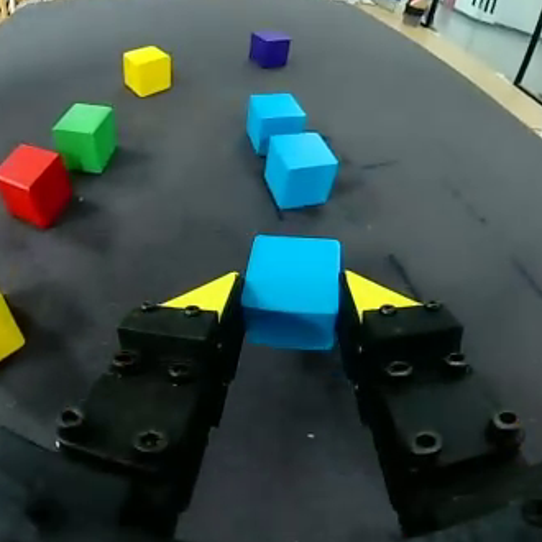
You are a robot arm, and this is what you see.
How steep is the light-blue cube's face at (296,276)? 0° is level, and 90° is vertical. 13°
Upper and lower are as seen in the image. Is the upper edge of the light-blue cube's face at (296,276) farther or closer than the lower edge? Farther
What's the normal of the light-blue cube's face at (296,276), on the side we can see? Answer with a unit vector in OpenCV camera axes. x=-0.09, y=-0.61, z=-0.79
